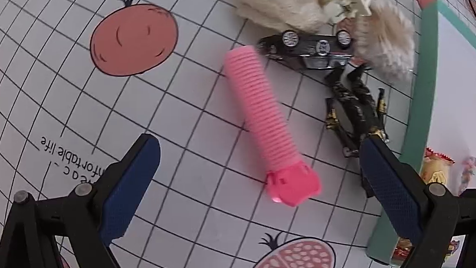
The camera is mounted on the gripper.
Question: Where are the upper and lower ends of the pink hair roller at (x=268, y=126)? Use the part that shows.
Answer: (x=237, y=47) and (x=299, y=204)

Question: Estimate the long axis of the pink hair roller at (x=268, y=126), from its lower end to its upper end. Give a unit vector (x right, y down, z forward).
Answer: (-0.35, -0.93, 0.08)

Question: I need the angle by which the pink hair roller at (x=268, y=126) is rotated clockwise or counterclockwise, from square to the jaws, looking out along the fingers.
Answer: 25° CCW.

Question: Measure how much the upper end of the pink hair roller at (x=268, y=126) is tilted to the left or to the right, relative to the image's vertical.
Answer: 22° left.

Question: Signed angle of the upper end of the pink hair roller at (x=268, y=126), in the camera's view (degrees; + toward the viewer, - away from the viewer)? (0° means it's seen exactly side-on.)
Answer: -4

